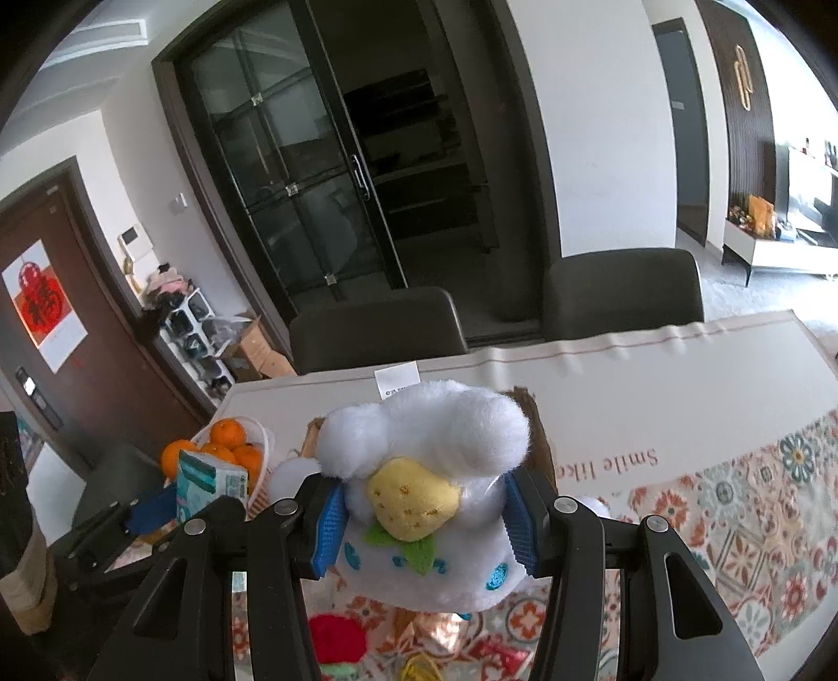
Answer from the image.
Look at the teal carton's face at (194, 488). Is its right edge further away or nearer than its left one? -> Nearer.
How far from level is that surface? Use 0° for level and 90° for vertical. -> 32 degrees.
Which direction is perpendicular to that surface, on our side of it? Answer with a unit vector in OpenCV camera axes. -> x=-0.40, y=-0.31, z=-0.86
